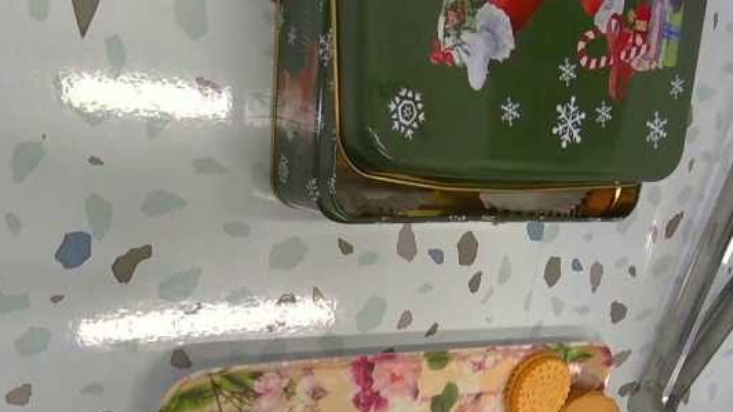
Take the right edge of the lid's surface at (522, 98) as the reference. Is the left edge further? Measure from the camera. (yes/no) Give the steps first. Normal (right, down, forward): [0.52, 0.02, -0.86]
Result: no
